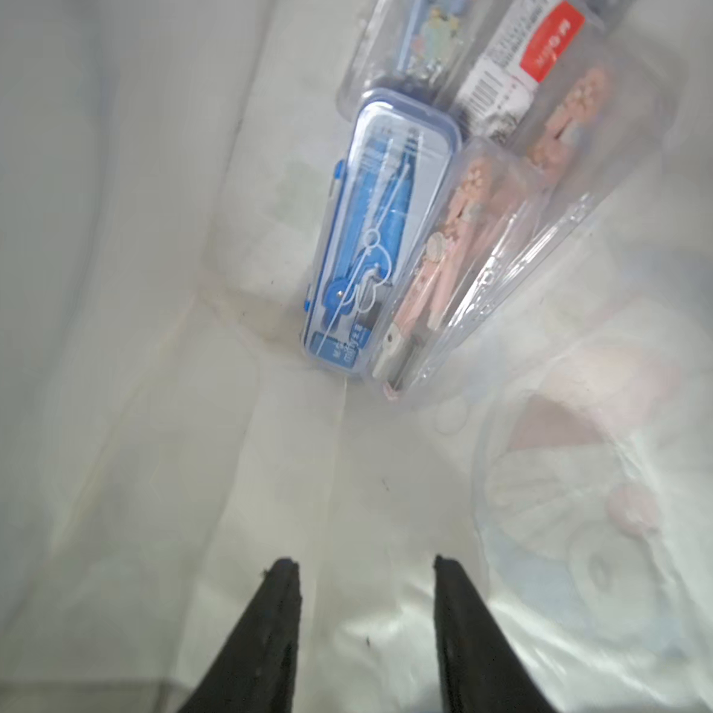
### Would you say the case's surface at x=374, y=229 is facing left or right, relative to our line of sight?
left

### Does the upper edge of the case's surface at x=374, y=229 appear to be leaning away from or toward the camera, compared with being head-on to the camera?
toward

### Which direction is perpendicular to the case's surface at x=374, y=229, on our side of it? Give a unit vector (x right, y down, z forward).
x=-0.21, y=0.63, z=-0.75

